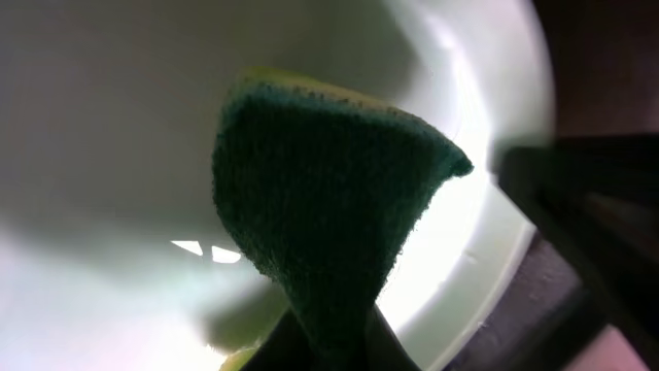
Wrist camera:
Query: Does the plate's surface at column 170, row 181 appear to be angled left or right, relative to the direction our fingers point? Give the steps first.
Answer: Normal (right, down, forward): (0.36, 0.43, -0.83)
Fingers: (0.01, -0.44, 0.90)
Result: right
